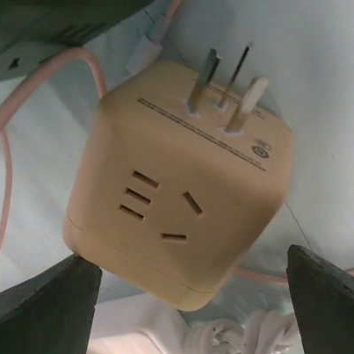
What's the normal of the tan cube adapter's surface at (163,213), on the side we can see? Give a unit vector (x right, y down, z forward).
[-0.25, 0.39, -0.88]
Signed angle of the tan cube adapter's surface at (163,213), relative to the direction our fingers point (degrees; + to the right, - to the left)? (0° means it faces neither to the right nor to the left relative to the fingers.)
-13
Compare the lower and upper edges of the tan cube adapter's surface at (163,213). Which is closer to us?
the upper edge
